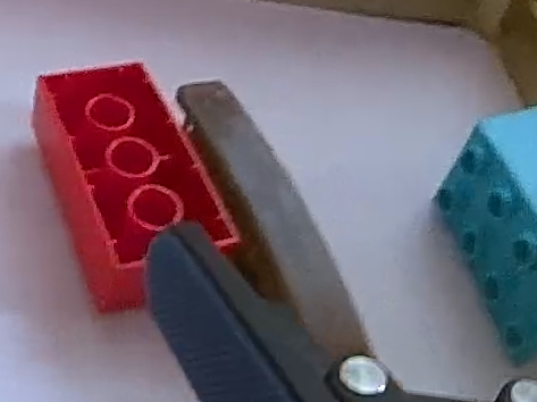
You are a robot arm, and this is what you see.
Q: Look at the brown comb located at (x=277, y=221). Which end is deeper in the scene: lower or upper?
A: upper
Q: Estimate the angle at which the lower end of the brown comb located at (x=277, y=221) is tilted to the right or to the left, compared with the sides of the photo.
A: 28 degrees right
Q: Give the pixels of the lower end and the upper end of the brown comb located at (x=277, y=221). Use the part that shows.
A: (x=350, y=368) and (x=193, y=78)
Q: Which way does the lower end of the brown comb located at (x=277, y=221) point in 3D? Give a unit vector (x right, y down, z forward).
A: (0.47, 0.76, -0.45)
